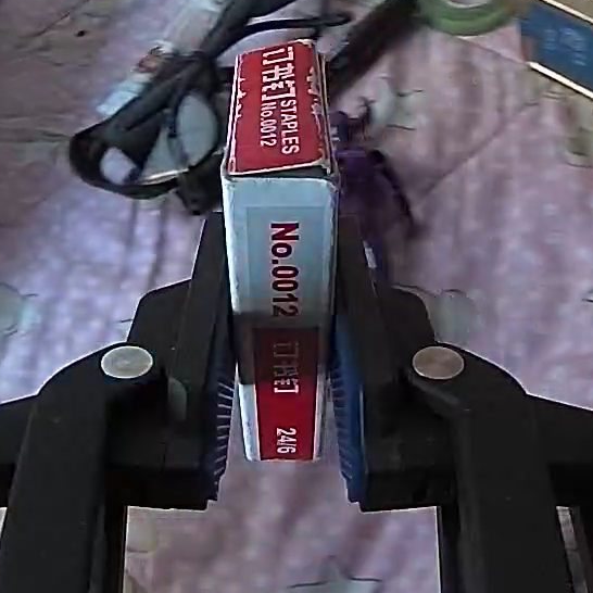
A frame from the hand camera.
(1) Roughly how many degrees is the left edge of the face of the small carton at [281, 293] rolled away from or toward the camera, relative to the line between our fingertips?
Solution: 0 degrees
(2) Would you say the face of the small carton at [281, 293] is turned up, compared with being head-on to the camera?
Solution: nope
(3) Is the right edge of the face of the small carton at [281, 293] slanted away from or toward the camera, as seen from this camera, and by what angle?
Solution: 0 degrees
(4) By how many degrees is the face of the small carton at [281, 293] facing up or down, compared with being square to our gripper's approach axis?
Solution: 8 degrees down
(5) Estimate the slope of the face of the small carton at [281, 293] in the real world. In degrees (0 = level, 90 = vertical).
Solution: 66 degrees
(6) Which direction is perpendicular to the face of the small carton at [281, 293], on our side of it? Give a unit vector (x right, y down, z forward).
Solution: (0.02, 0.68, -0.73)
